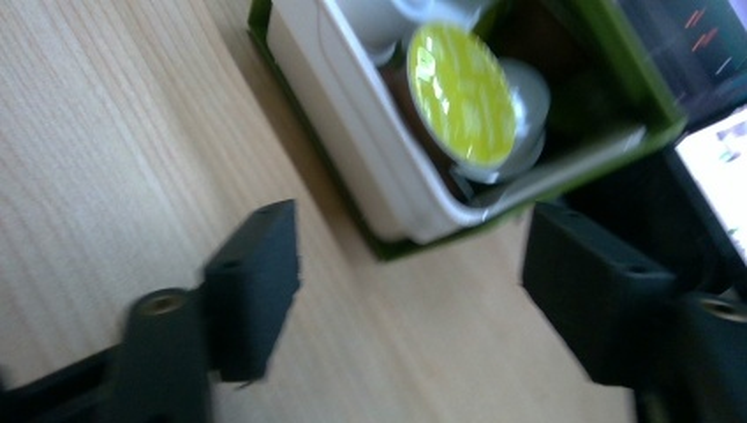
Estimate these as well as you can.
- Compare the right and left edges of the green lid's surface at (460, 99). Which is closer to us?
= The left edge.
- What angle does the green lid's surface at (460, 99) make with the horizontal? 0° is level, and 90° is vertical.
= 32 deg.
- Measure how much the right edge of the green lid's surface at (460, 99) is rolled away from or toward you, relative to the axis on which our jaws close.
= 21 deg away from me.
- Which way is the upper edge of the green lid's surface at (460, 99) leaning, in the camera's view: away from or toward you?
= Away from me.
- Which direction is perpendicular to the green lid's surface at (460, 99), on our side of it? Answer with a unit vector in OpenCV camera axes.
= [0.37, -0.25, -0.90]
